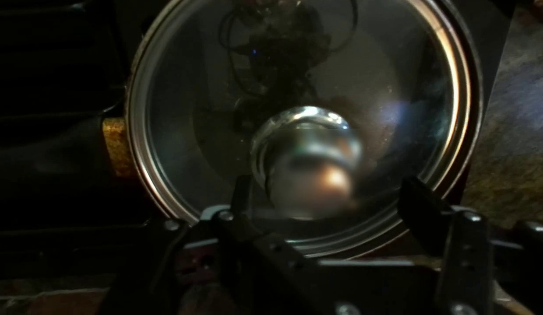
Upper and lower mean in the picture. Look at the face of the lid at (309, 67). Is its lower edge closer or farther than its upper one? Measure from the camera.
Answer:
Farther
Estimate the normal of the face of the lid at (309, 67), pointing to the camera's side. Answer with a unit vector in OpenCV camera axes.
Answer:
(0.03, 0.52, -0.85)
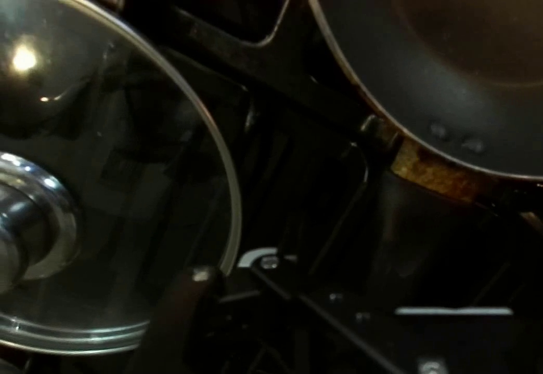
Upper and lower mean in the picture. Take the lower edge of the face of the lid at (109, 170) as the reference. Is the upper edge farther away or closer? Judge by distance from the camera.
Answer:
Closer
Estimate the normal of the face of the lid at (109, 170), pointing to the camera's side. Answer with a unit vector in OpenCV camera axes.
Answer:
(-0.07, 0.42, -0.91)
